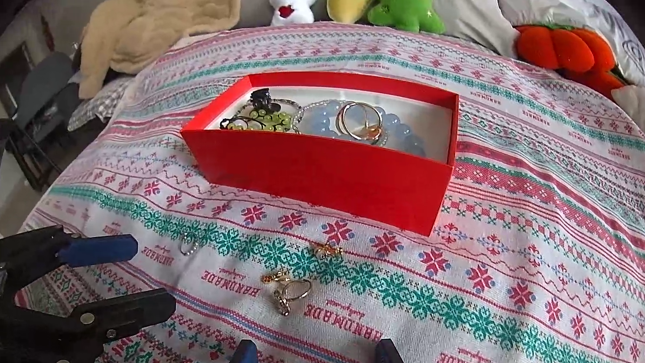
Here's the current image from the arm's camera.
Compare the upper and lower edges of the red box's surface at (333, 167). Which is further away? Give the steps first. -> Normal (right, down, forward): x=-0.40, y=0.65, z=-0.65
Result: lower
